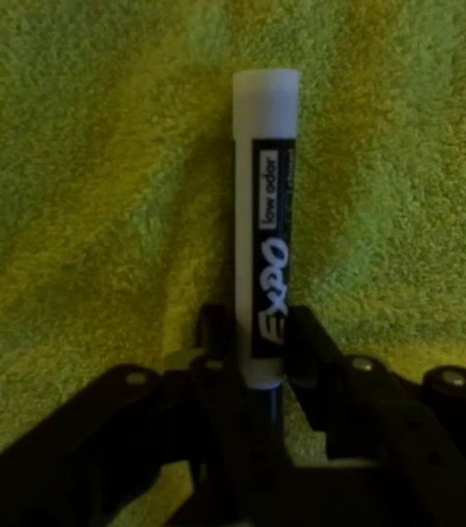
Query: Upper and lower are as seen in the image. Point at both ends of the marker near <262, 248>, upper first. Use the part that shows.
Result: <264, 69> and <259, 423>
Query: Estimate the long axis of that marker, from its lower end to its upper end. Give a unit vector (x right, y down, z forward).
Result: (0.00, -0.98, -0.19)
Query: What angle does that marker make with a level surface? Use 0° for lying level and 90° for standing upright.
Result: 0°.
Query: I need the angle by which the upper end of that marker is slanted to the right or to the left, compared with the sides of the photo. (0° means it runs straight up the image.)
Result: Right by 1°.
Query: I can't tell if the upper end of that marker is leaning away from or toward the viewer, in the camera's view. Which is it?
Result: Toward.
